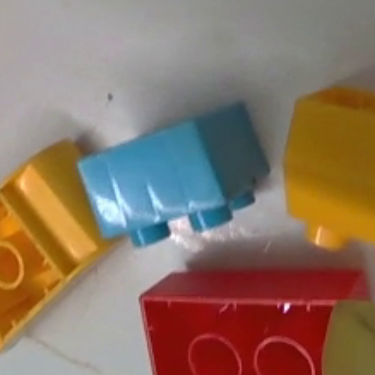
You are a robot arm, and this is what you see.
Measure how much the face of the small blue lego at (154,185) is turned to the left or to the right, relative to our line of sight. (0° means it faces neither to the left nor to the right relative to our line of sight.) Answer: To the left by 26 degrees.
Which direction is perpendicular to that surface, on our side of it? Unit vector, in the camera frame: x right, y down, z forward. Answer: (-0.39, 0.21, -0.90)
